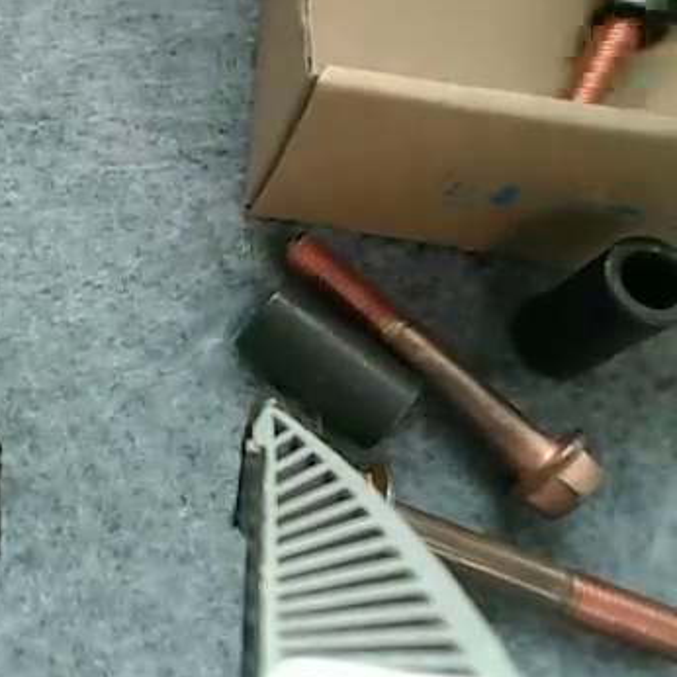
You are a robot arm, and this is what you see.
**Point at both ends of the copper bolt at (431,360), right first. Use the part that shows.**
(585,499) and (295,240)

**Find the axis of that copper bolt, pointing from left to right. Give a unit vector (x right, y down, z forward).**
[0.71, 0.69, -0.14]

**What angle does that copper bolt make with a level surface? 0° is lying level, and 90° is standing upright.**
6 degrees

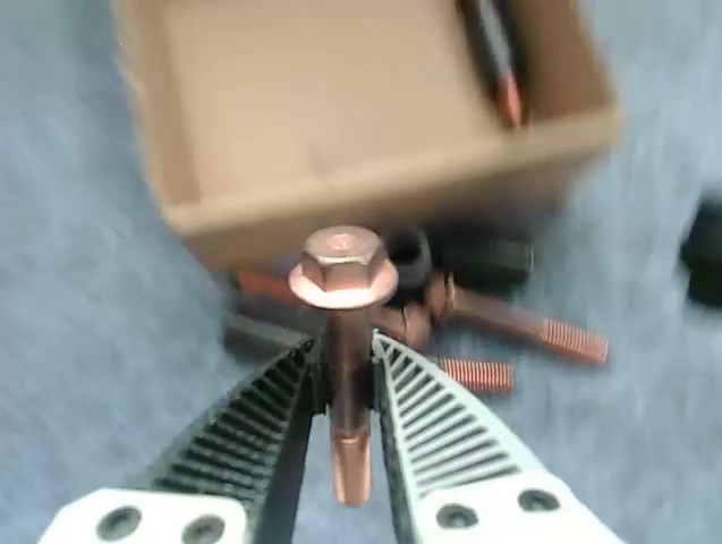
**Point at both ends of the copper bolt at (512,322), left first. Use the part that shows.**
(426,293) and (608,354)

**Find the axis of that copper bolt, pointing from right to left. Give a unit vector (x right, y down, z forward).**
[-0.95, -0.32, -0.06]

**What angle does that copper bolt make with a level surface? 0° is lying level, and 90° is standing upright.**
5 degrees

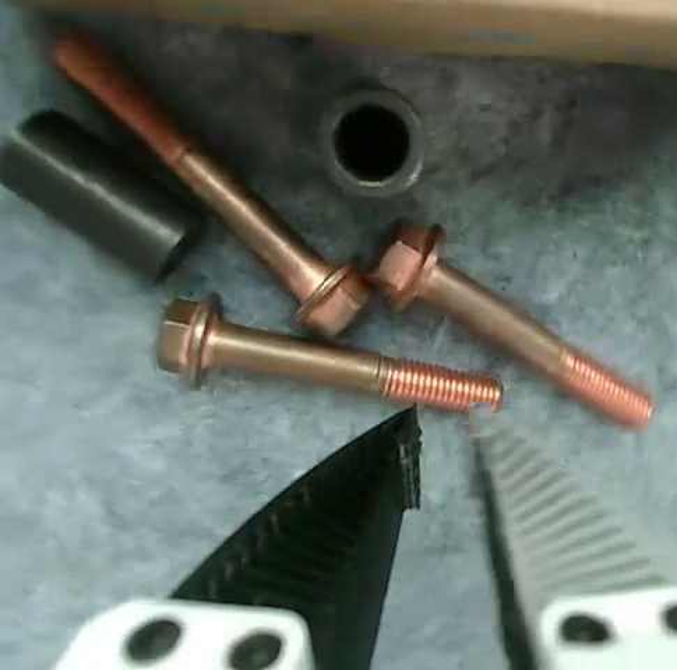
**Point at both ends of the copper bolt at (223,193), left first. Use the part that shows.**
(61,40) and (354,317)

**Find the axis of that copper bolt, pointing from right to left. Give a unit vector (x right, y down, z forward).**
[-0.72, -0.69, -0.04]

